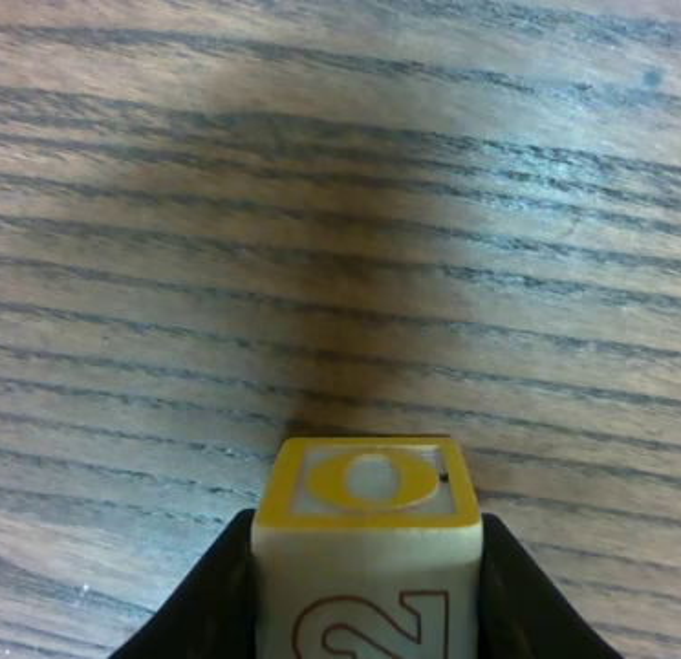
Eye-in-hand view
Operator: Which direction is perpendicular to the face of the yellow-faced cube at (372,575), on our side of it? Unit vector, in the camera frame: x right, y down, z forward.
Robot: [-0.02, 0.14, -0.99]
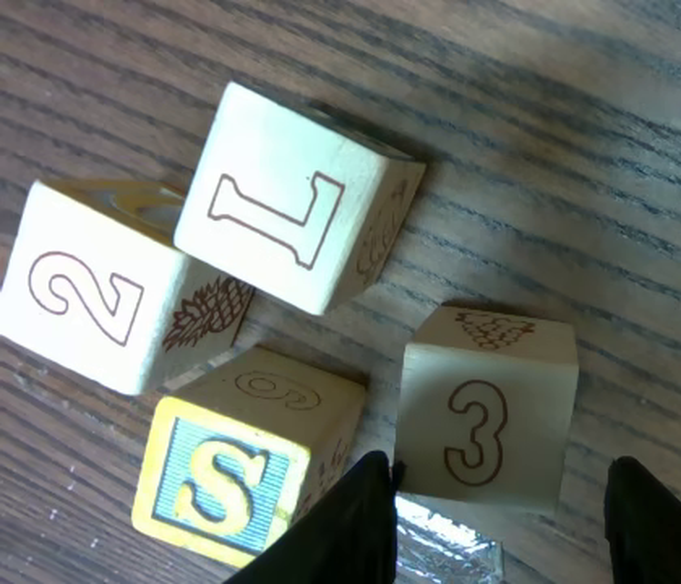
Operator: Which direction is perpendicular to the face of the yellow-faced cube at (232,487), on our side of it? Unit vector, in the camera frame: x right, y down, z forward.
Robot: [-0.38, 0.12, -0.92]
